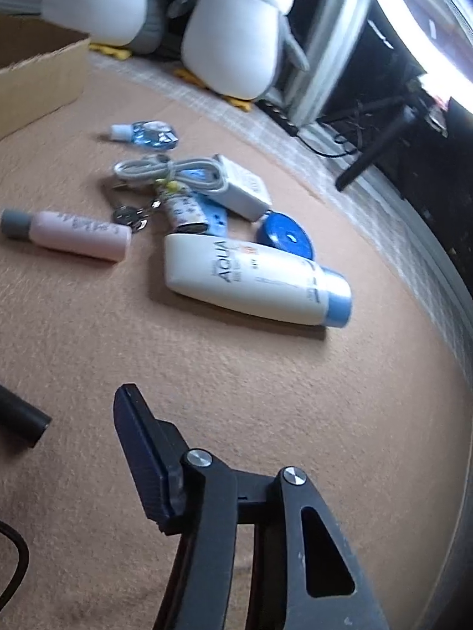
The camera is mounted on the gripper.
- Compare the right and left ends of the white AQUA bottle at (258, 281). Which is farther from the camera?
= right
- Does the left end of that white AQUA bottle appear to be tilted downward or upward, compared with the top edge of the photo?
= up
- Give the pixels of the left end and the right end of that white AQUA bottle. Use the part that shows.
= (160, 257) and (352, 310)
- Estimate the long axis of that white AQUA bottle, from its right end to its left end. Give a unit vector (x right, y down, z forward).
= [-0.88, -0.19, -0.43]
